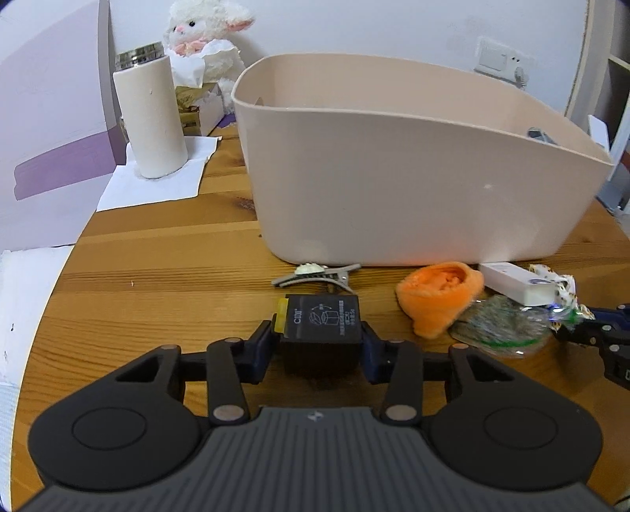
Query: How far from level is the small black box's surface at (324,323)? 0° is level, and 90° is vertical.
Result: 9 degrees
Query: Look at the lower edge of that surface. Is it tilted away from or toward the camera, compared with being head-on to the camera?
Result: Toward the camera
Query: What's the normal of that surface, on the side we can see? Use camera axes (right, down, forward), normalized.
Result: x=-0.01, y=-0.79, z=-0.62
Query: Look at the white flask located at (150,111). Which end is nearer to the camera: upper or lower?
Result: The upper end
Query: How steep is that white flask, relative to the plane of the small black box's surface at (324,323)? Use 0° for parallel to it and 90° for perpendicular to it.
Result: 81 degrees
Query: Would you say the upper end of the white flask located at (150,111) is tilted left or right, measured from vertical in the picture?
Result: Left
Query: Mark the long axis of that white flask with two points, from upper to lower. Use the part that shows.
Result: (141,47) and (164,175)
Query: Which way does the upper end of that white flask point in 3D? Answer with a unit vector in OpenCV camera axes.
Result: x=0.05, y=-0.69, z=-0.72
